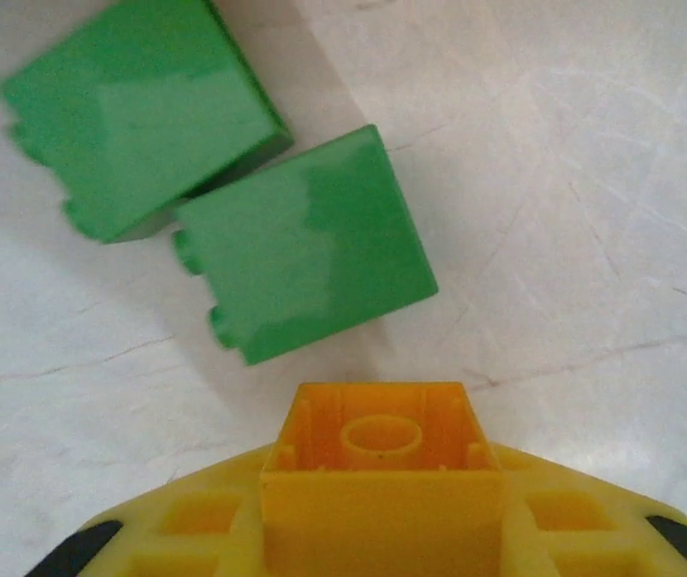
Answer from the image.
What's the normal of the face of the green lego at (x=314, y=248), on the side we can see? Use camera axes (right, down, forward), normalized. [-0.08, 0.16, -0.98]
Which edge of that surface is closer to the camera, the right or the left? Right.
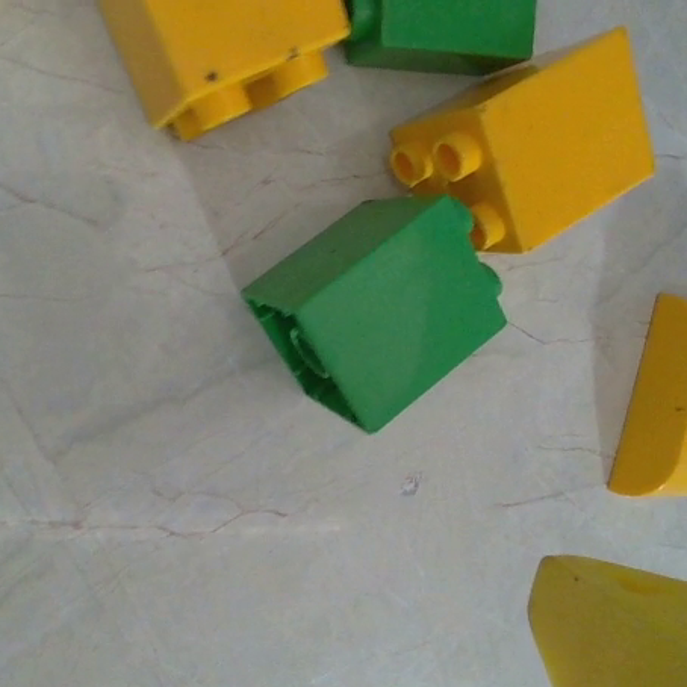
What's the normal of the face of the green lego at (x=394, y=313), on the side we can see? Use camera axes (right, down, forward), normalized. [0.45, 0.16, -0.88]
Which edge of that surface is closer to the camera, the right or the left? Left.
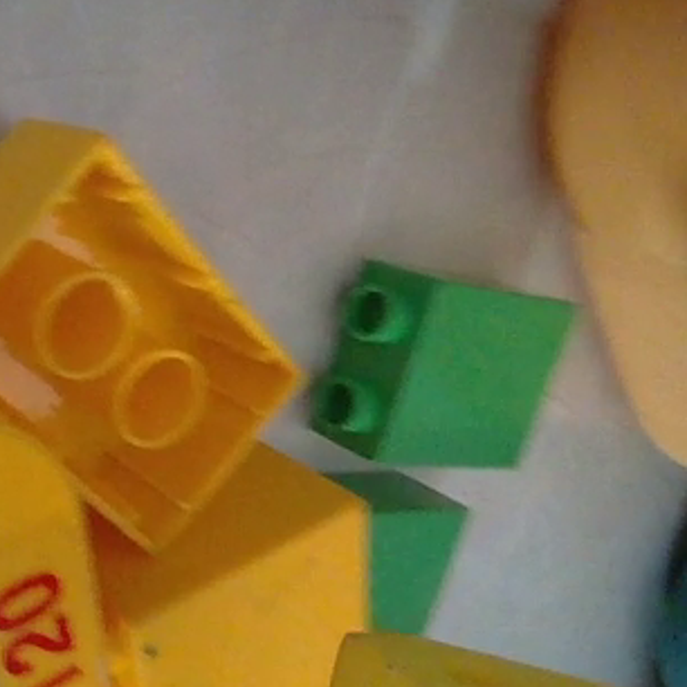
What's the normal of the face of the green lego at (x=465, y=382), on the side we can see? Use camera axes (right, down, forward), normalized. [0.71, 0.31, -0.64]
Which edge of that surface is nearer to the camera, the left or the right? Left.
